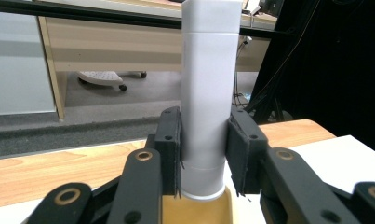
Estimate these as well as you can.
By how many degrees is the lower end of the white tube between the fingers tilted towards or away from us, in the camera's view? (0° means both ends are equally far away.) 18° away
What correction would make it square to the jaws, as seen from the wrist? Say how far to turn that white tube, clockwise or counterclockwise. turn it 1° CCW
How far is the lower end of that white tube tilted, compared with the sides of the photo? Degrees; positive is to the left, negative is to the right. 3
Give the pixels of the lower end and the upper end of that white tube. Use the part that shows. column 200, row 200 and column 212, row 0
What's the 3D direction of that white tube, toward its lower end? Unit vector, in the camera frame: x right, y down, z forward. [-0.03, 0.95, 0.30]
